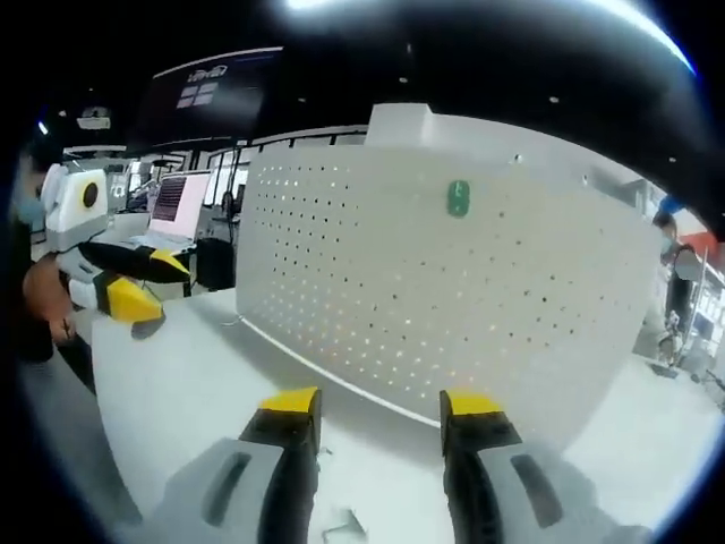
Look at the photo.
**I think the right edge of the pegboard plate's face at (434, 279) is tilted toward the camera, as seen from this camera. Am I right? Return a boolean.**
True

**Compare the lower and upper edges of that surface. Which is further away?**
Lower

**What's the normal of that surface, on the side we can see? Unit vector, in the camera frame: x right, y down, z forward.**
x=-0.49, y=0.12, z=-0.86

